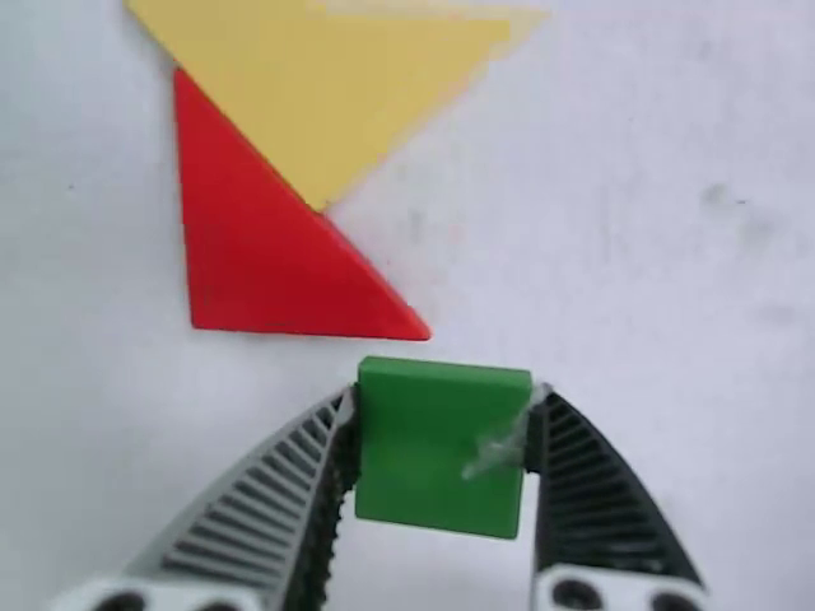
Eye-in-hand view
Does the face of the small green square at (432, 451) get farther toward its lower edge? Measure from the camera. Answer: Yes
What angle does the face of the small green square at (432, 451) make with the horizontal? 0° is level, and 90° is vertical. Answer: 14 degrees
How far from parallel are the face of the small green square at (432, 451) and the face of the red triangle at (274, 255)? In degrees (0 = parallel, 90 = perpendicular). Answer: 13 degrees
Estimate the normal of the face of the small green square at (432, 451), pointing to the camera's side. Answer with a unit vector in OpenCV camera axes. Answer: [-0.13, 0.28, -0.95]
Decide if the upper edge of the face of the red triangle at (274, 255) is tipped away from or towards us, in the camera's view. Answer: Towards
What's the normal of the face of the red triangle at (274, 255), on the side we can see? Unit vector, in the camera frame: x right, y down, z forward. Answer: [-0.01, 0.46, -0.89]
